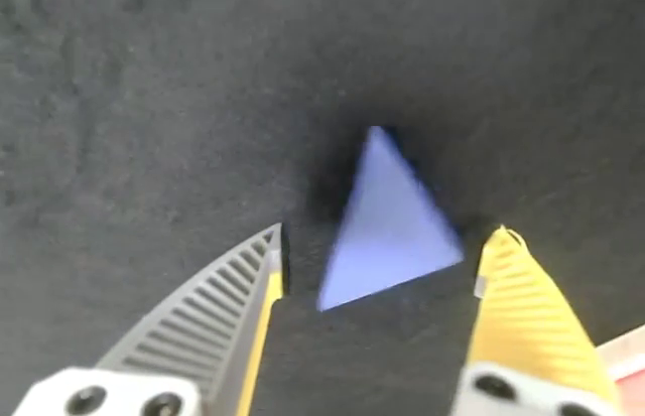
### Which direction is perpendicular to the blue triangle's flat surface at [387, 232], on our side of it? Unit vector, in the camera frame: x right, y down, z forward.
(-0.13, 0.61, -0.78)

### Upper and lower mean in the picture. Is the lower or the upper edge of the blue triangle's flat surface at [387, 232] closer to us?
upper

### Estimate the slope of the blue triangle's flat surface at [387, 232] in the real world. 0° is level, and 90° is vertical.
6°

